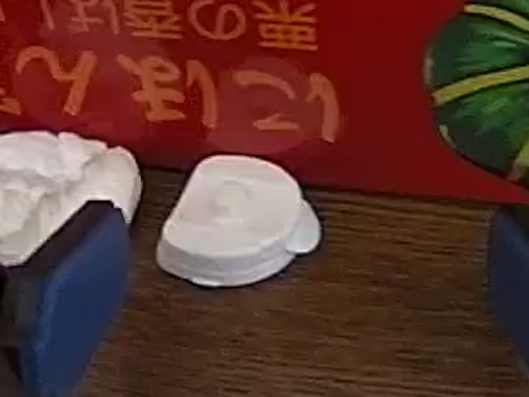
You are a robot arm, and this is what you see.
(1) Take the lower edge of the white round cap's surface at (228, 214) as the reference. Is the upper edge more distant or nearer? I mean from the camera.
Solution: More distant.
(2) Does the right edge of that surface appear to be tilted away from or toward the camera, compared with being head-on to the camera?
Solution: Toward.
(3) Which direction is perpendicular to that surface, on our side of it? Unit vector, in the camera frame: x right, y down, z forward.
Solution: x=-0.17, y=-0.60, z=-0.79
